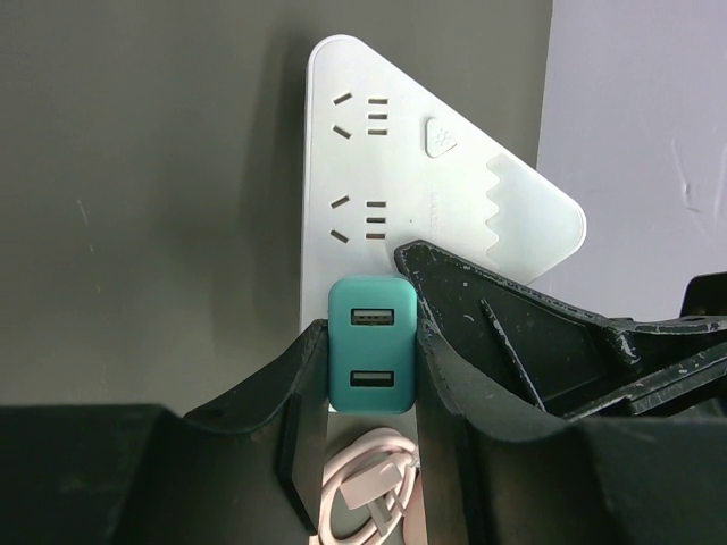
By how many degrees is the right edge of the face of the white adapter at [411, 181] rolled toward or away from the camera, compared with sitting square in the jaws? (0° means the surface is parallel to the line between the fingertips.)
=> away from the camera by 2 degrees
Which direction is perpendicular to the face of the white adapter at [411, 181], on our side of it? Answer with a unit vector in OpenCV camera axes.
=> x=0.01, y=0.04, z=-1.00
